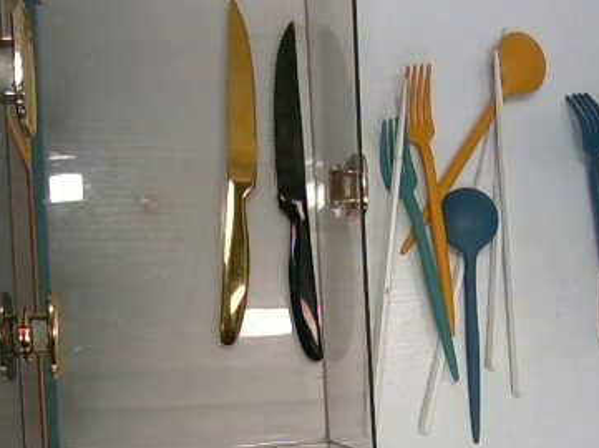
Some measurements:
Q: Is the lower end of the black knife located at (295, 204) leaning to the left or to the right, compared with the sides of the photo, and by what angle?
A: right by 5°
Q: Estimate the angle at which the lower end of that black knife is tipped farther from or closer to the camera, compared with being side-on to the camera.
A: closer by 12°
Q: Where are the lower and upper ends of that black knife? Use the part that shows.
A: (309, 361) and (278, 25)
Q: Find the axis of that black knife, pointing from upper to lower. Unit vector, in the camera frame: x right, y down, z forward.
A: [0.10, 0.98, -0.18]
